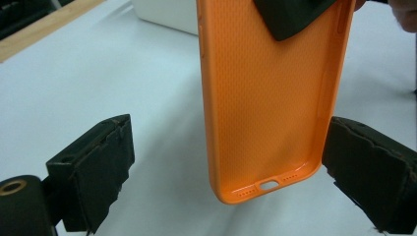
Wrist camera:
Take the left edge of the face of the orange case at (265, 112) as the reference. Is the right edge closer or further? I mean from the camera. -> Further.
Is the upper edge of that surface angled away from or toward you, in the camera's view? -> Toward.
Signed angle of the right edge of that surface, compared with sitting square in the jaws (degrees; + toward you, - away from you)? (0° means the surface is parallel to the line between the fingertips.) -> -19
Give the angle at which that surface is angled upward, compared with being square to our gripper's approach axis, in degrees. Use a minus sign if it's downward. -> -3
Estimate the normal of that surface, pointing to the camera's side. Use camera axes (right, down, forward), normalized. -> (0.32, 0.34, -0.89)
